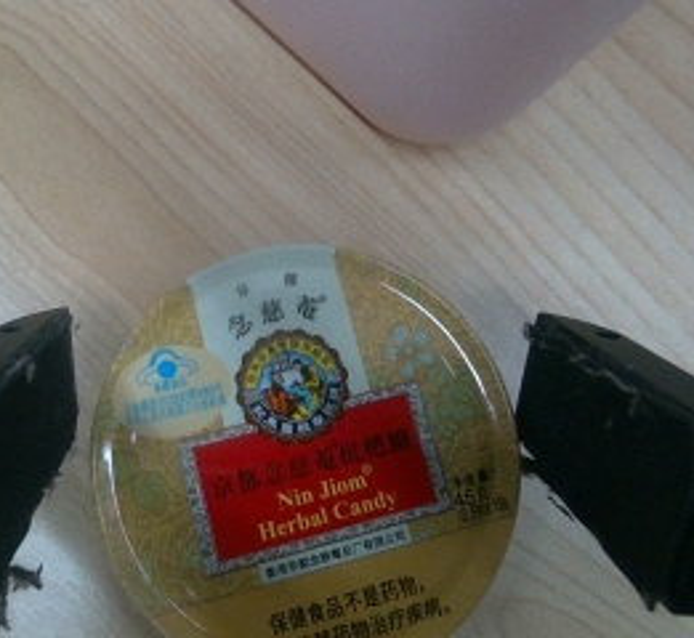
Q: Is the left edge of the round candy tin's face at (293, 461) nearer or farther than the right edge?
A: nearer
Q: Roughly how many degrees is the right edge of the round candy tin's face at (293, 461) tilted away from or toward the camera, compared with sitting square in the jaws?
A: away from the camera by 2 degrees
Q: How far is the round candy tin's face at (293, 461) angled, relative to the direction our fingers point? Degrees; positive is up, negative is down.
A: 27
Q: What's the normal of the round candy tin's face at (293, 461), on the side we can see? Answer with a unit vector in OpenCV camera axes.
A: (0.23, -0.15, -0.96)
